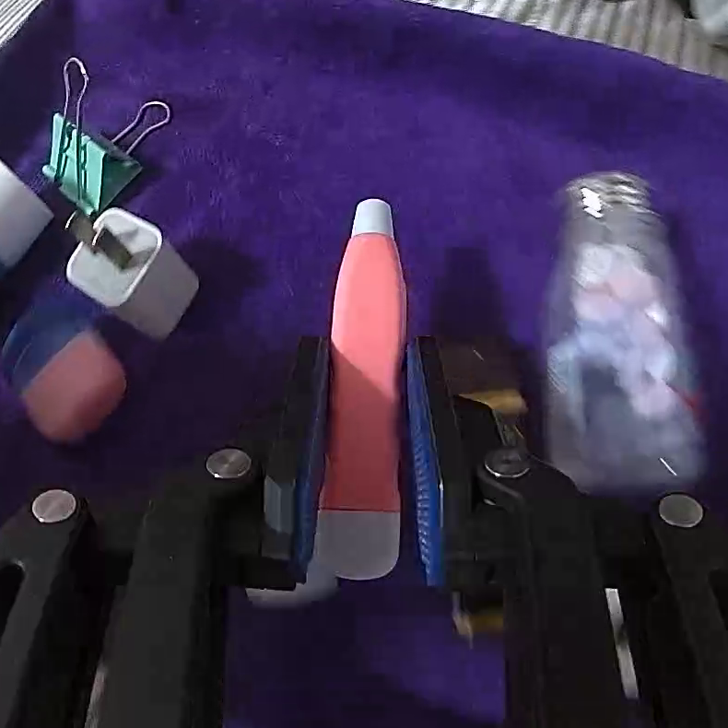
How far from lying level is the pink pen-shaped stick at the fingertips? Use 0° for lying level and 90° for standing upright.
1 degree
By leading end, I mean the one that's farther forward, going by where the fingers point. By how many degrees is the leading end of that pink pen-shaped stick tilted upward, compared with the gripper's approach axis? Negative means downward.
42
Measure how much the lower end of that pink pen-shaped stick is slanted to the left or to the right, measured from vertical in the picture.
2 degrees left
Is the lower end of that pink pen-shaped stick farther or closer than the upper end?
Closer
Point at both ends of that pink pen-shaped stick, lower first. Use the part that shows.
(359, 580) and (370, 199)
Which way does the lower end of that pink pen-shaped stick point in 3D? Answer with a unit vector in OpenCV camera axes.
x=-0.03, y=0.95, z=-0.30
